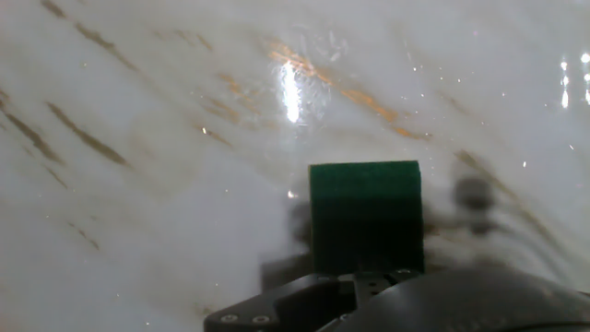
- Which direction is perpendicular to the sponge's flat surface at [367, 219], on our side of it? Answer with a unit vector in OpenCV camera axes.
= [-0.05, 0.02, -1.00]
